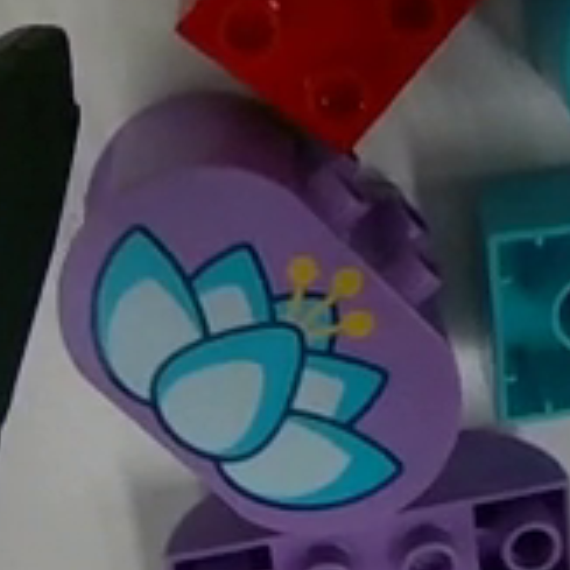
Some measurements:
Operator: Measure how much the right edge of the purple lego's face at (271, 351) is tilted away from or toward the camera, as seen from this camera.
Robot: away from the camera by 2 deg
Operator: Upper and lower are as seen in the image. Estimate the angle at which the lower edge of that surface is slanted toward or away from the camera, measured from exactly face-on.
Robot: away from the camera by 27 deg
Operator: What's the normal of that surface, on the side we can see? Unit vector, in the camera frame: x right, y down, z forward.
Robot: (0.03, 0.42, -0.91)
